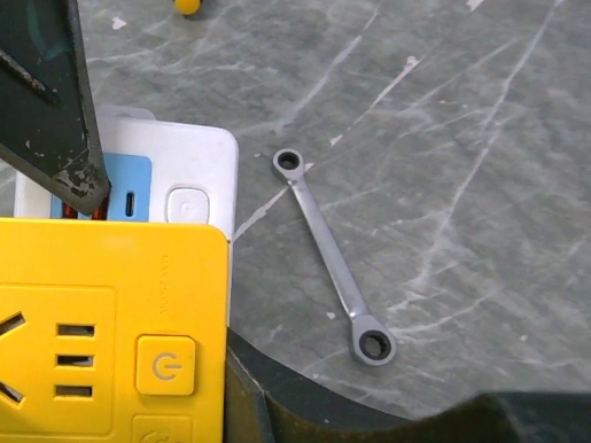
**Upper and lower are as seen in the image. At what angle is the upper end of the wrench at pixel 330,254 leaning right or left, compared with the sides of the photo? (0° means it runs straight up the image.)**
25° left.

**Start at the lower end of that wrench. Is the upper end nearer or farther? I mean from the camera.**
Farther.

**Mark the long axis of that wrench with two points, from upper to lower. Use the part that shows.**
281,150 and 382,365

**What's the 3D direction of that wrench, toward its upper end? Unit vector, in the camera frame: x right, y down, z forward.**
(-0.38, -0.86, 0.35)

